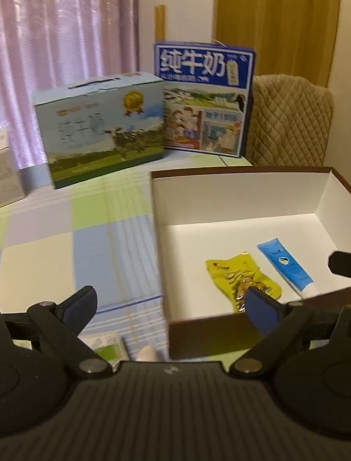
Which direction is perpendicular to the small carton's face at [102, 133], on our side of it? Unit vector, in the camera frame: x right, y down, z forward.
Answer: (0.47, 0.64, -0.61)
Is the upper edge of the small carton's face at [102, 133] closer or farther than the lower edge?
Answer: Closer
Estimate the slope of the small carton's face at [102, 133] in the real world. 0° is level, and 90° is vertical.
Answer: 89 degrees
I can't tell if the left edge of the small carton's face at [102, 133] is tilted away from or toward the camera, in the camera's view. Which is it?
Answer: Toward
